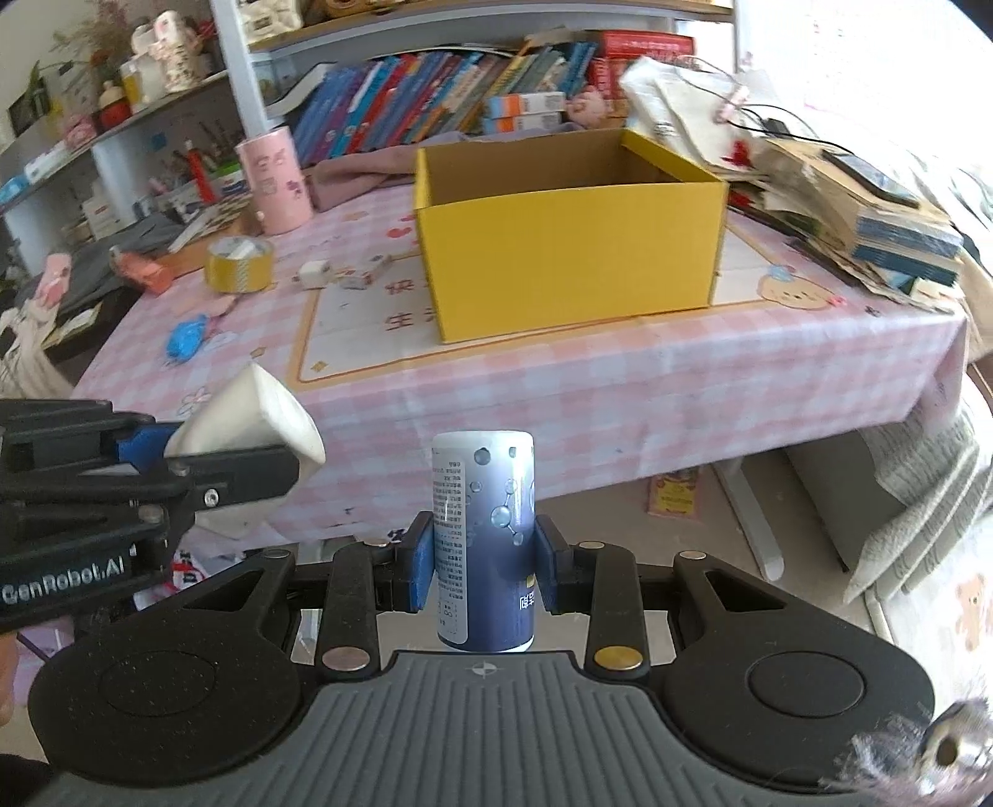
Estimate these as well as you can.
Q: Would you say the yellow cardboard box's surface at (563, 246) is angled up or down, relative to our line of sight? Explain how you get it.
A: Normal (right, down, forward): (0.14, 0.70, -0.70)
Result: Down.
